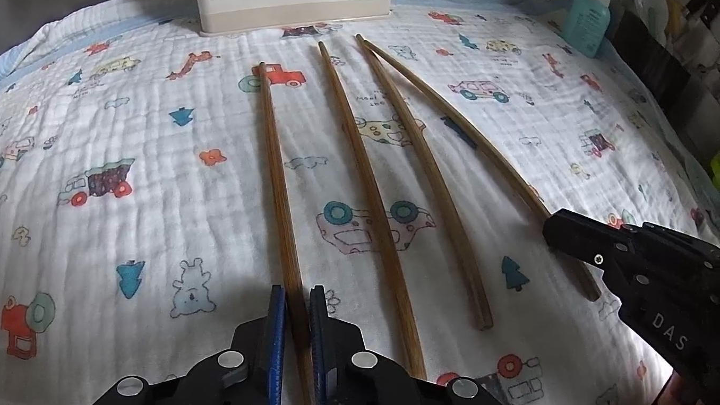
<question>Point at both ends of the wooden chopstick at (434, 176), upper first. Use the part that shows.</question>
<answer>(358, 34) and (488, 328)</answer>
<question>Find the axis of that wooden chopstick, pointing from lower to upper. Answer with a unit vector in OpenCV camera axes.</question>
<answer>(-0.23, -0.82, 0.52)</answer>
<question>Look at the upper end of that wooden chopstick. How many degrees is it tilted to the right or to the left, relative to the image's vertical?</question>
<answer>24 deg left</answer>
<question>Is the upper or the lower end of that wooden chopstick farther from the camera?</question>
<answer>upper</answer>
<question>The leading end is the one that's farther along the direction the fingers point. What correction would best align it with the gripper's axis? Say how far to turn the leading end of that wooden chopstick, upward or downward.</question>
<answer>turn it 42 deg down</answer>
